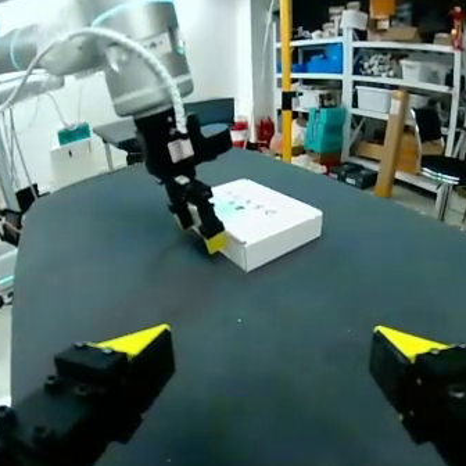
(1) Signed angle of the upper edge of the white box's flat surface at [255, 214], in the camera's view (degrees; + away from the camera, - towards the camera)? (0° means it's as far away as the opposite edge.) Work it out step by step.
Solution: Normal (right, down, forward): (-0.08, -0.84, -0.53)
Result: 61
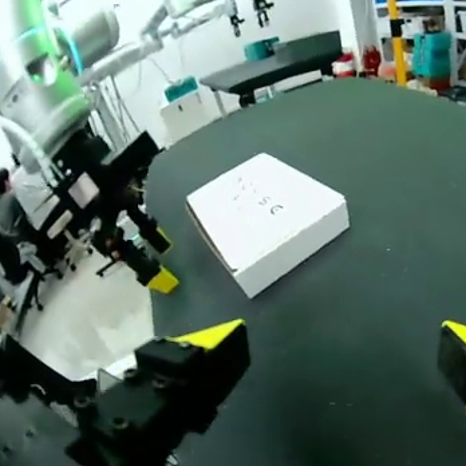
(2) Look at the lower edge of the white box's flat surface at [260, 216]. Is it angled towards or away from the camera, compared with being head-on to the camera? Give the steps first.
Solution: Normal (right, down, forward): (-0.41, -0.70, -0.58)
Result: Towards
